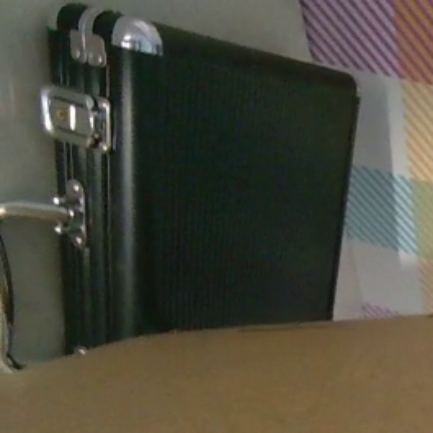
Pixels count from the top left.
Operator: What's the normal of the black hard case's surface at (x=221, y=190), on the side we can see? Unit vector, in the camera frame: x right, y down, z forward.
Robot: (0.71, 0.21, -0.67)
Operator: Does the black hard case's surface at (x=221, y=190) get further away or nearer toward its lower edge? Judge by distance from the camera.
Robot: Further away
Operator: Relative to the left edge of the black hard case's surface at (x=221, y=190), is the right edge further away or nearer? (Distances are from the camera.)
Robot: Further away
